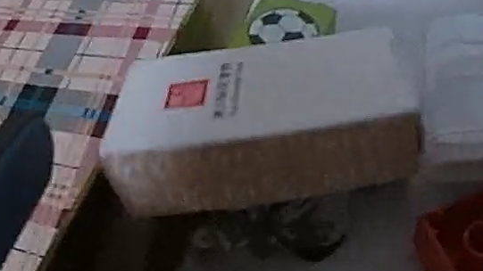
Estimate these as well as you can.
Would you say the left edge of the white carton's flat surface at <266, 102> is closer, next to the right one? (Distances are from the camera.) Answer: no
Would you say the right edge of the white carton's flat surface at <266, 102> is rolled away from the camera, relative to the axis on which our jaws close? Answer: no
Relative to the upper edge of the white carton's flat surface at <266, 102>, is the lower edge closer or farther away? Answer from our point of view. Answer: closer
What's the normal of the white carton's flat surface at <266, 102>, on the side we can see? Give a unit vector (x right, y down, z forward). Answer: (-0.22, -0.66, -0.72)
